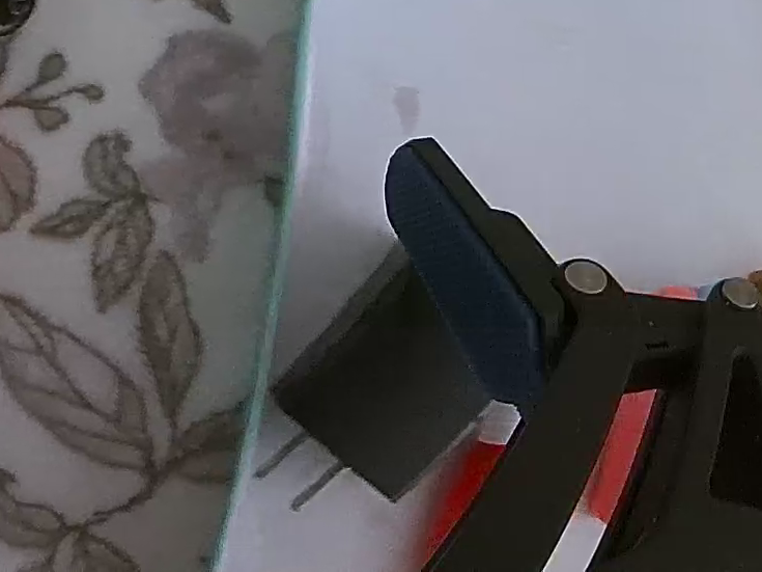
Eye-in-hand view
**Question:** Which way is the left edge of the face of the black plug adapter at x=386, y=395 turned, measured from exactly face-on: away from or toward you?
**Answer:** toward me

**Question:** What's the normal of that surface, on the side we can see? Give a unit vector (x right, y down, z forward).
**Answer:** x=0.23, y=0.02, z=-0.97

